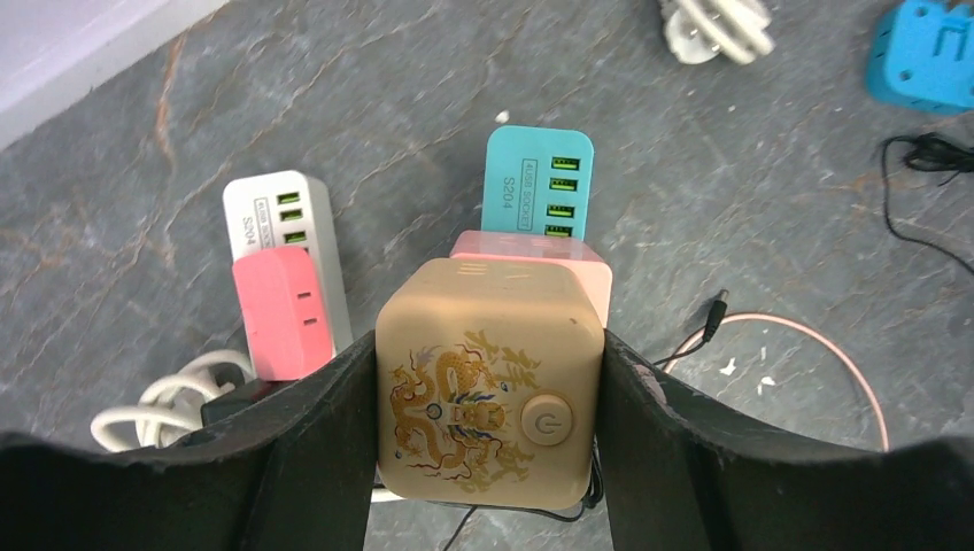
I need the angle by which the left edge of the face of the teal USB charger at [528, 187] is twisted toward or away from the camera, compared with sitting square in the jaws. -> 1 deg toward
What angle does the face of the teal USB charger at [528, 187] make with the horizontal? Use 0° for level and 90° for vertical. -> 11 deg
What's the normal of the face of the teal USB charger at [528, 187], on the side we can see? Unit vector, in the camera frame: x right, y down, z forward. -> (0.01, 0.22, -0.98)
